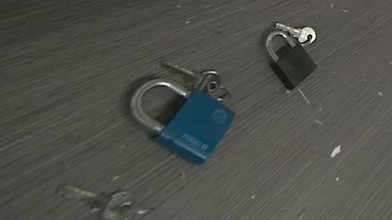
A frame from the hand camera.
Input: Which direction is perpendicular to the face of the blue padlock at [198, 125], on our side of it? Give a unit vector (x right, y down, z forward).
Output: [0.39, -0.31, -0.86]
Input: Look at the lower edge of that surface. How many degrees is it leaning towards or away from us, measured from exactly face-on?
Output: Towards us by 19°
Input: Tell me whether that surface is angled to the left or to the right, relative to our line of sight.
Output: To the right
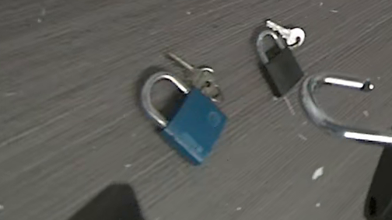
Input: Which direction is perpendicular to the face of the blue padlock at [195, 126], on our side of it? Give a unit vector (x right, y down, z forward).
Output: [0.45, -0.21, -0.87]
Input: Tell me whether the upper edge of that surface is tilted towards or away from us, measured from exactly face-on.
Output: Away from us
